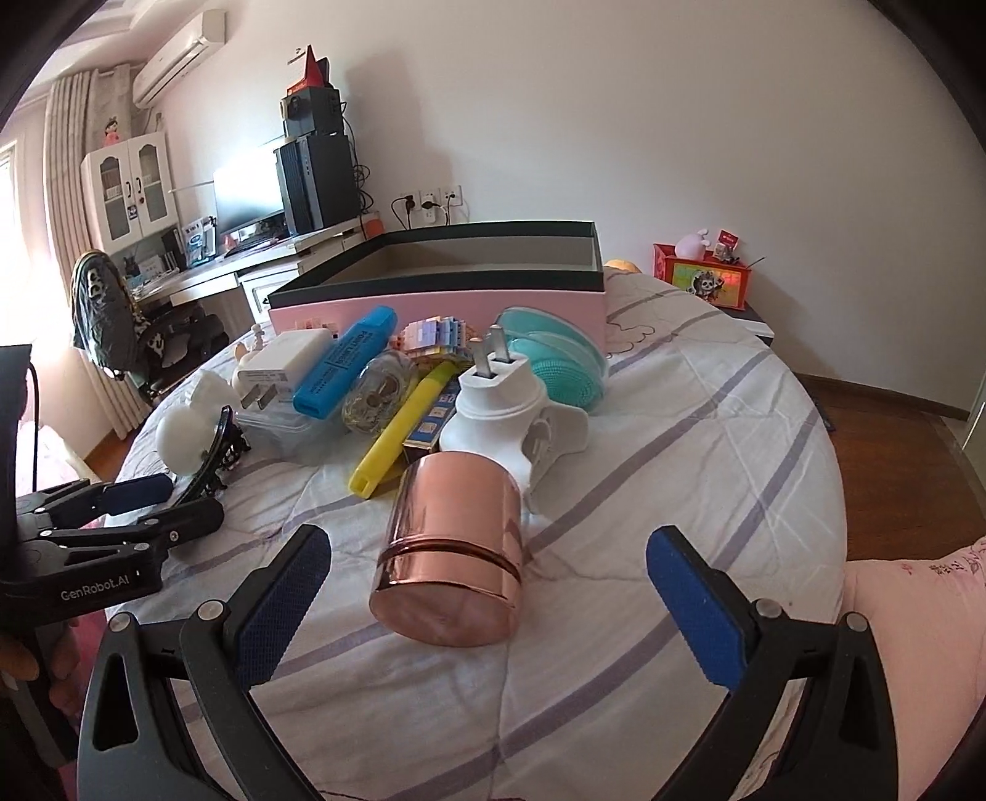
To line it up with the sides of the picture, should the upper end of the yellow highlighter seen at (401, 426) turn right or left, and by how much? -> turn it 35 deg left
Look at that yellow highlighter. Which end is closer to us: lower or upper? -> lower
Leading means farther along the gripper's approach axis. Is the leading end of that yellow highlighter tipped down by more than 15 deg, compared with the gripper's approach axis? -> no
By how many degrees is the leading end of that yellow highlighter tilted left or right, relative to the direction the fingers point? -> 21 deg right
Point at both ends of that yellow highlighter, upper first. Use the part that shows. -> (449, 360) and (355, 494)
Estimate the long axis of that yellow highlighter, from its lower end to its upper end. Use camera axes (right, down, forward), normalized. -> [0.31, -0.61, 0.73]
